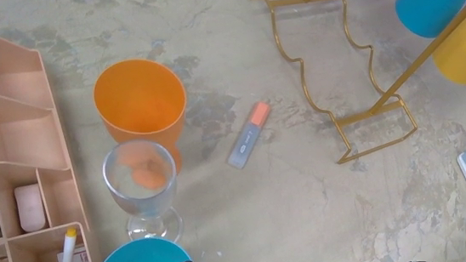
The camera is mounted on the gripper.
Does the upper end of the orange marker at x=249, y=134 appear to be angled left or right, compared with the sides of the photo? Right.
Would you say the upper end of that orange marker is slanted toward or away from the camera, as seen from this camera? Away.
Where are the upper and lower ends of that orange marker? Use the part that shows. x=264, y=102 and x=234, y=166
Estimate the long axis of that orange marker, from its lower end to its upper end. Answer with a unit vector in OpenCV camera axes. x=0.41, y=-0.82, z=0.40
